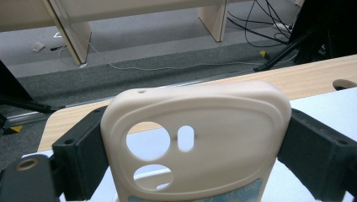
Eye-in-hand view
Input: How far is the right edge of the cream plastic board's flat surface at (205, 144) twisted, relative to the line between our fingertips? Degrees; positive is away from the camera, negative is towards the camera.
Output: 4
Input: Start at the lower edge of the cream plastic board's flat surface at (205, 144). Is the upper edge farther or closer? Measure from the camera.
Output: closer
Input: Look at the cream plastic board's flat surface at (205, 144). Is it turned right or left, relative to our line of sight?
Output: right
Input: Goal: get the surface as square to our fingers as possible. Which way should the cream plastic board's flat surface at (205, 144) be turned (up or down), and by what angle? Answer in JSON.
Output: {"turn": "up", "degrees": 5}
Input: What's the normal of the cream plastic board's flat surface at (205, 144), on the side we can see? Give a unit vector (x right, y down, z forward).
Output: x=0.08, y=0.38, z=-0.92
